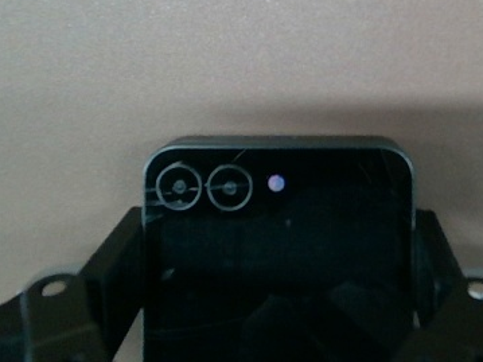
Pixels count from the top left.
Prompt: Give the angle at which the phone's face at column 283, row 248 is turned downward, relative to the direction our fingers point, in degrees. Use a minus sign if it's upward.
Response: -7

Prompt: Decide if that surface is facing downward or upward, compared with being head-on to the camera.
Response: Down

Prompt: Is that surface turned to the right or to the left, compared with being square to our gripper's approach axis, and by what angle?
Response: 0 degrees

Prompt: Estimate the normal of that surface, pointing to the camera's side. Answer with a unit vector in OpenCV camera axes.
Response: (-0.14, 0.26, -0.96)

